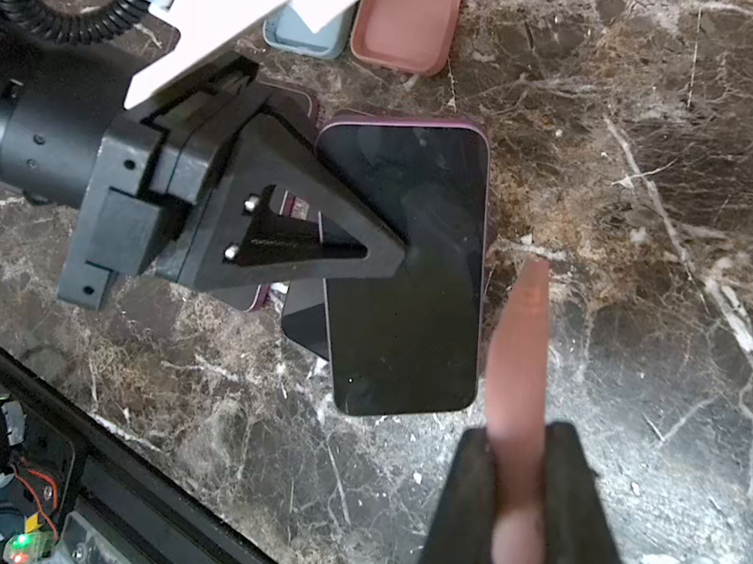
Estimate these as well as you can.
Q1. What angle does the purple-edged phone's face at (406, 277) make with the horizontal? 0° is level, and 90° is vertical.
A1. 42°

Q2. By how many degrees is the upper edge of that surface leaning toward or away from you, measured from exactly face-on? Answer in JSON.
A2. {"direction": "toward", "degrees": 32}

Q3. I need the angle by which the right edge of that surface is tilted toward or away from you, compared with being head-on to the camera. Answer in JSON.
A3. {"direction": "toward", "degrees": 5}

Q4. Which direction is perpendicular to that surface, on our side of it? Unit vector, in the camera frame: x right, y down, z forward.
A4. x=-0.12, y=0.53, z=-0.84

